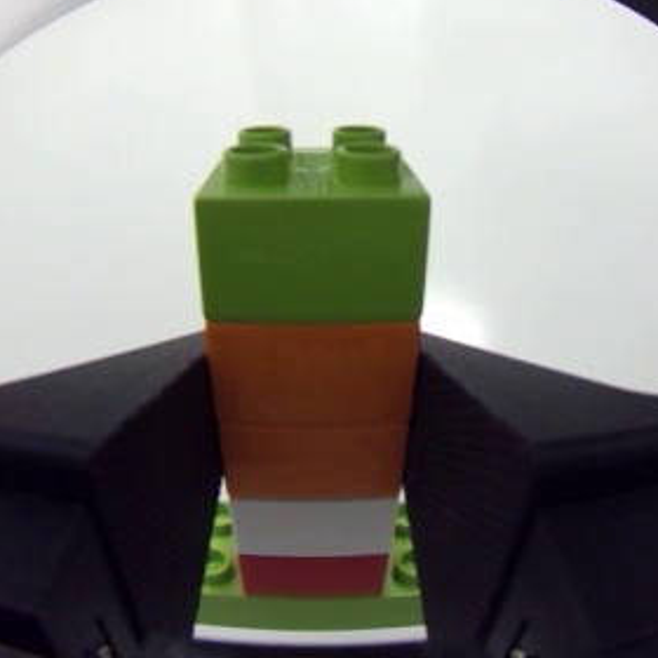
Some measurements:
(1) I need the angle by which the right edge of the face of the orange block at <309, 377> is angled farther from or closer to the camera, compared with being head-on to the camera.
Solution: 0 degrees
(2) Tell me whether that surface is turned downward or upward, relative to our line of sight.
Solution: down
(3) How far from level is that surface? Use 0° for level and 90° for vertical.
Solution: 63 degrees
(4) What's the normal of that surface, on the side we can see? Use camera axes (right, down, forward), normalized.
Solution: x=0.03, y=0.53, z=-0.85
